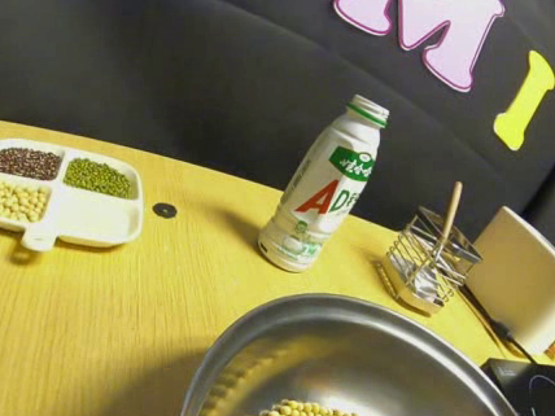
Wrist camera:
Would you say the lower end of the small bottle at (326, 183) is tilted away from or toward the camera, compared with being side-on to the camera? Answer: Away from the camera.
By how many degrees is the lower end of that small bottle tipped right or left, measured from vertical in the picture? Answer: 30° left.
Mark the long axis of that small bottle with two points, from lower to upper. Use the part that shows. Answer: (276, 265) and (370, 100)
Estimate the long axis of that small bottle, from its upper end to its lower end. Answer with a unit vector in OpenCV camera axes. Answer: (-0.44, 0.86, 0.26)
